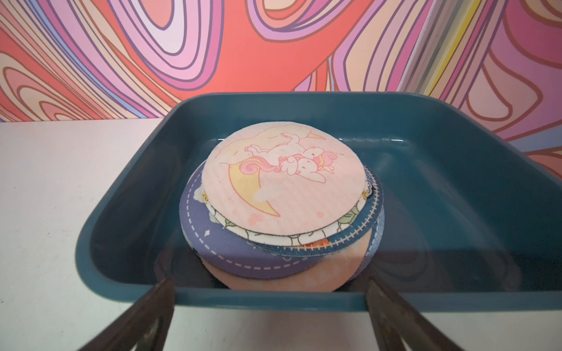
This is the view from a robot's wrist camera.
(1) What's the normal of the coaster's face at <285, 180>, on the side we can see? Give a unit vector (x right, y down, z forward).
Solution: [0.00, -0.73, -0.69]
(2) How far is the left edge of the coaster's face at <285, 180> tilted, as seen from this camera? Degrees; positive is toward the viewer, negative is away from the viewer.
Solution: 2
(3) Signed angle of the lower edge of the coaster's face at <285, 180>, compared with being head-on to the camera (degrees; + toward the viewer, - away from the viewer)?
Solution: 45
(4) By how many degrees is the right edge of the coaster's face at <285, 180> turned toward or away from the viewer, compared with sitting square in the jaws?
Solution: 2 deg toward the viewer
